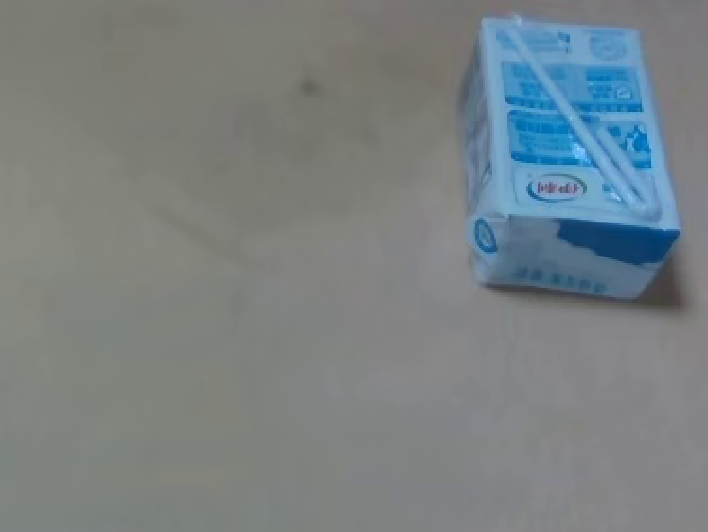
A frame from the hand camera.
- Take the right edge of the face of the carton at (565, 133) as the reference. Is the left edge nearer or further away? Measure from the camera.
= Nearer.
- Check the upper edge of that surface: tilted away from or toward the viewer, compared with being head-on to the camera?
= Away from the viewer.
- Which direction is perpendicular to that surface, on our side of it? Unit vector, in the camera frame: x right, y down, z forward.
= x=0.16, y=-0.60, z=-0.78
